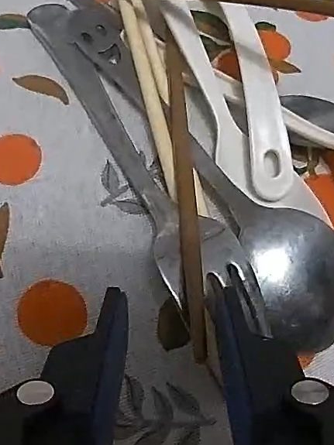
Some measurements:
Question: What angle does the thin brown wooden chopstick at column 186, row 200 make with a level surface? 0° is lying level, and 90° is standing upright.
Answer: 4 degrees

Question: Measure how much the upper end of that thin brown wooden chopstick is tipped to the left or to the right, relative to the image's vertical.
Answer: to the left by 5 degrees

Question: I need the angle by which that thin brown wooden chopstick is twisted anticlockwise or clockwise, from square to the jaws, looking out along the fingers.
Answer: anticlockwise by 5 degrees

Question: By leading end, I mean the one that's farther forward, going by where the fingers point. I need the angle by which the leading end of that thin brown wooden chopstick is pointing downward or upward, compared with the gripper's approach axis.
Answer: upward by 50 degrees

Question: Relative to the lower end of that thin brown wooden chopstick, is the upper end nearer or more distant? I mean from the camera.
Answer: more distant

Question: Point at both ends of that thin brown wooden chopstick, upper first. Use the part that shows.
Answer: column 171, row 38 and column 200, row 362

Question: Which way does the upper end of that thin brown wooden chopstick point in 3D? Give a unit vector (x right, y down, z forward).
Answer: (-0.06, -0.94, 0.34)

